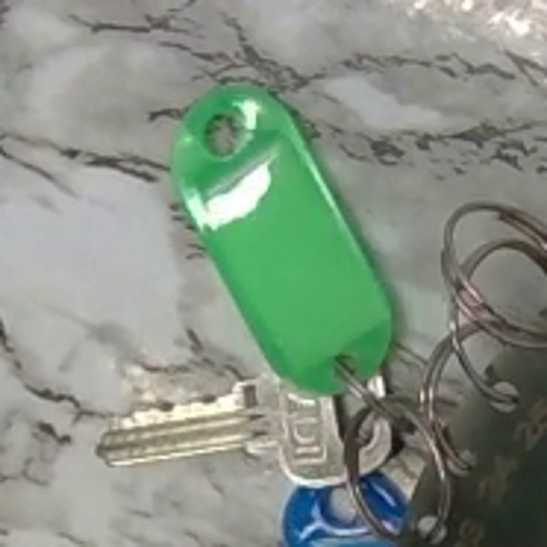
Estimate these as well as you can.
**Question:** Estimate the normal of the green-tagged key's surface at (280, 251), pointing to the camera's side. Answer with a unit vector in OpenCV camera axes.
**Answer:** x=-0.40, y=0.01, z=-0.92

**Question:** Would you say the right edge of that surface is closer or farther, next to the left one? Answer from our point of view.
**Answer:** Closer.

